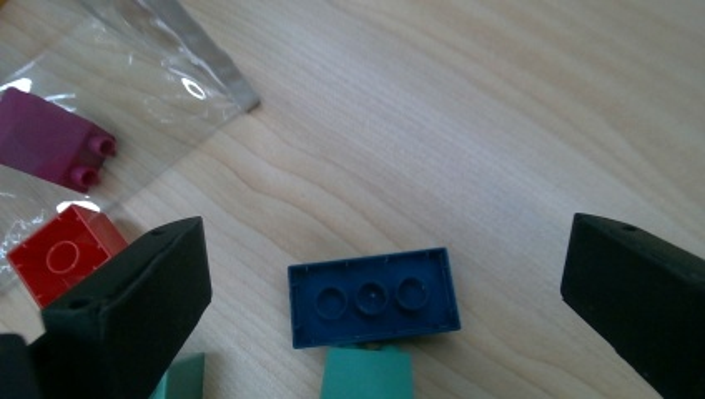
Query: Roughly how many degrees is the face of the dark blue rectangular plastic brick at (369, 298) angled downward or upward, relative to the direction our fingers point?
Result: up by 31 degrees
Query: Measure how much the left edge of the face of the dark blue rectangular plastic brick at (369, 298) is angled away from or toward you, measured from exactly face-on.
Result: 0 degrees
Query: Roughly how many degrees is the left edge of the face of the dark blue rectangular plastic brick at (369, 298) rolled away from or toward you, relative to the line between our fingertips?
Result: away by 4 degrees
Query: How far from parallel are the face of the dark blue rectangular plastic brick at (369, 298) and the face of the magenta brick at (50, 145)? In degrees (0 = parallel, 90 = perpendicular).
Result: 49 degrees
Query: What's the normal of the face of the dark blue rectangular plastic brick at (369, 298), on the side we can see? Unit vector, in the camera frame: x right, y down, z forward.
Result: [-0.05, -0.23, -0.97]
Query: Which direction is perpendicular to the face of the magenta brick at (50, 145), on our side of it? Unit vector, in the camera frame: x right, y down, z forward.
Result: [0.65, 0.14, -0.75]
